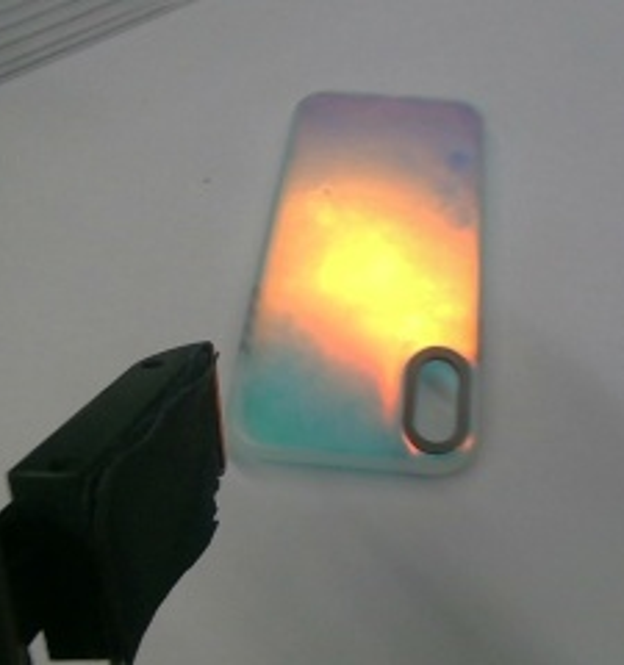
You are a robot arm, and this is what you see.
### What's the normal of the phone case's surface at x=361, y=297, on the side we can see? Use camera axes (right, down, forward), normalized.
x=-0.09, y=-0.45, z=-0.89

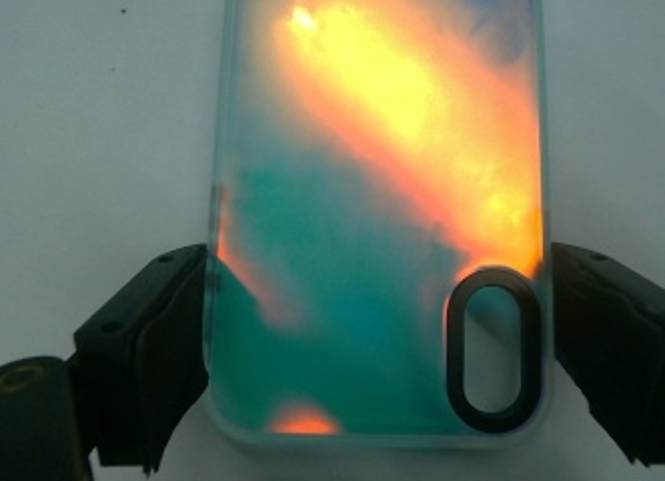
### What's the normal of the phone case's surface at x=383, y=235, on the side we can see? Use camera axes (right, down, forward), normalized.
x=-0.01, y=-0.13, z=-0.99

